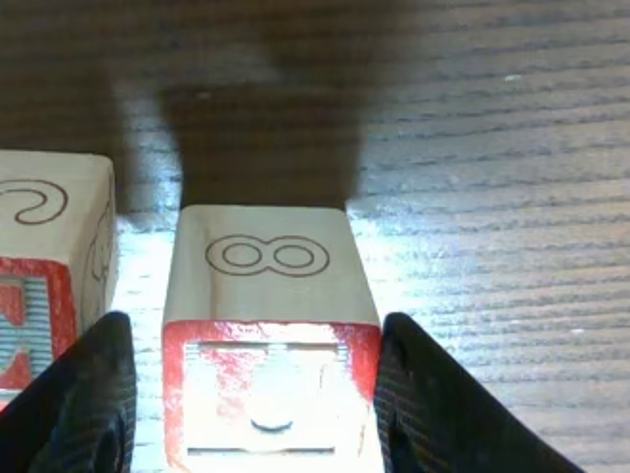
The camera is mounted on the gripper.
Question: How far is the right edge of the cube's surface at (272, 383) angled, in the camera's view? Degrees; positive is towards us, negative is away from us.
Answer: -5

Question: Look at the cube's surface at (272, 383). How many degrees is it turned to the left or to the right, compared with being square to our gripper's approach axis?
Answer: 2 degrees to the right

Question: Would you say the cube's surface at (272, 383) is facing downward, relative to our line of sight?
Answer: yes

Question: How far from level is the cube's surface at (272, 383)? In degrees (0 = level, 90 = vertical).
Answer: 7 degrees

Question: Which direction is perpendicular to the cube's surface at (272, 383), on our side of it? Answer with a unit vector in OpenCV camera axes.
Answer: (0.13, 0.44, -0.89)

